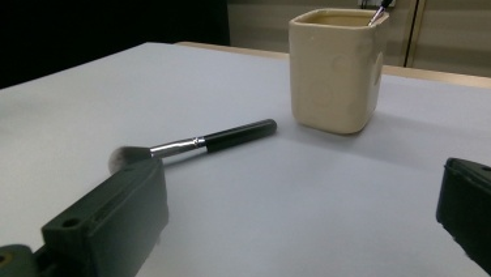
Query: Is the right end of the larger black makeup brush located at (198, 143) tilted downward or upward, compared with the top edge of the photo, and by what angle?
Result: 11° up
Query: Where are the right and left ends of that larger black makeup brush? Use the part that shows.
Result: (277, 127) and (107, 161)
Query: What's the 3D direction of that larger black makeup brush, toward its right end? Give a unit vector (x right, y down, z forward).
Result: x=0.94, y=-0.19, z=0.27
